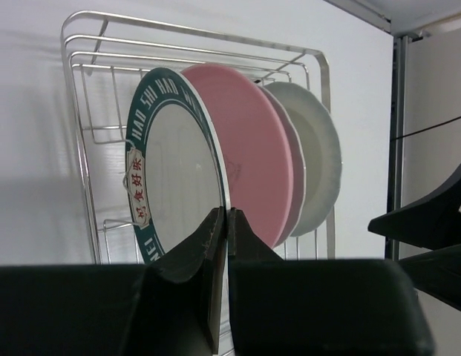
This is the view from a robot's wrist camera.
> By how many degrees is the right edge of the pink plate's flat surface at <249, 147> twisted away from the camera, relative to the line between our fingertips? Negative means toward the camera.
-37
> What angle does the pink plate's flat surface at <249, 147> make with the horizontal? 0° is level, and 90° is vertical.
74 deg.
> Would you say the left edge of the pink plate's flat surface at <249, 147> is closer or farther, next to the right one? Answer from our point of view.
Farther.
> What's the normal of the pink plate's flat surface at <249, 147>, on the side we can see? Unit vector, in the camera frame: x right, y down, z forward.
(-0.63, 0.09, -0.77)
